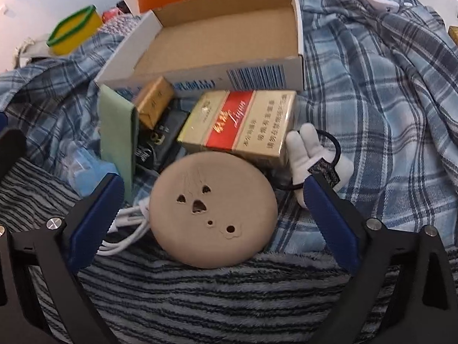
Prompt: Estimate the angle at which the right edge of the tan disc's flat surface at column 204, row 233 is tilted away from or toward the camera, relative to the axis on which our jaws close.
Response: 0°

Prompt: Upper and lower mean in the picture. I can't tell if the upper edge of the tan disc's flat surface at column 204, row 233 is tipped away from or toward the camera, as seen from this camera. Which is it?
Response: Away

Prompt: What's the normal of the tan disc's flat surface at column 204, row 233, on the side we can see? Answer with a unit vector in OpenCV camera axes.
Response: [0.05, -0.47, -0.88]

